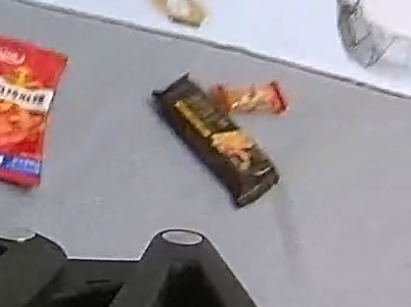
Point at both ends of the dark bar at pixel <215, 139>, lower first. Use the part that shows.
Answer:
<263, 199> and <164, 80>
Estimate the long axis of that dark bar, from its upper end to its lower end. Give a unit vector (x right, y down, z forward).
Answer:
x=0.64, y=0.69, z=-0.35
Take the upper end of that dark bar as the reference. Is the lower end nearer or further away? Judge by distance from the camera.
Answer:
nearer
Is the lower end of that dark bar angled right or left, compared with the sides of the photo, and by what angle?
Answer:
right by 40 deg
